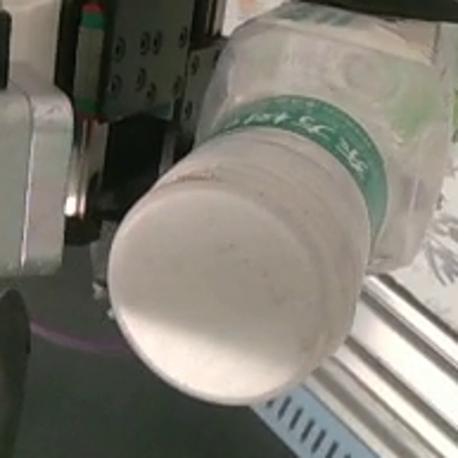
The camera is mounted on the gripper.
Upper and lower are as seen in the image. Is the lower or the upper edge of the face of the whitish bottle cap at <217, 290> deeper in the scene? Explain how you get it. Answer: Normal (right, down, forward): (-0.27, 0.24, -0.93)
Result: lower
